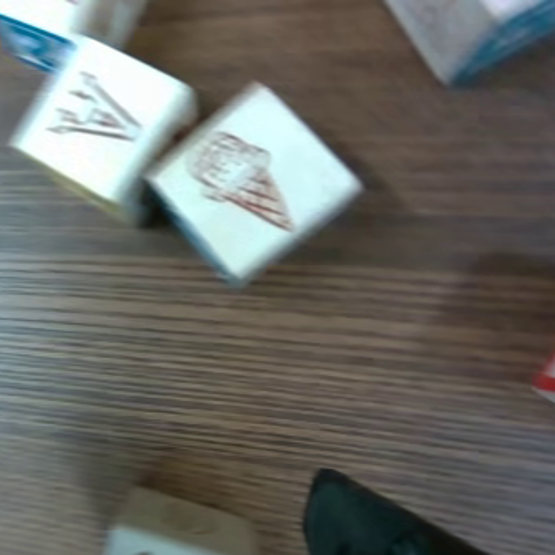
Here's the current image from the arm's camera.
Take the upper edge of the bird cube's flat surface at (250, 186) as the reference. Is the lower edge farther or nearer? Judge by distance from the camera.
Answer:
Nearer
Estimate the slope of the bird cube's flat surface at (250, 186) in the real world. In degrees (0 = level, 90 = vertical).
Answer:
1°
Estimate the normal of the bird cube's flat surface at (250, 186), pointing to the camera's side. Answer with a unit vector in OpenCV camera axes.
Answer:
[0.10, -0.10, -0.99]
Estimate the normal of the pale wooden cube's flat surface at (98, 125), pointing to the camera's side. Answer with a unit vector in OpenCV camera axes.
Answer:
[0.07, -0.11, -0.99]
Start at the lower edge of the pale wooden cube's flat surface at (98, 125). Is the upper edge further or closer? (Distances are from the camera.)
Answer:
Further
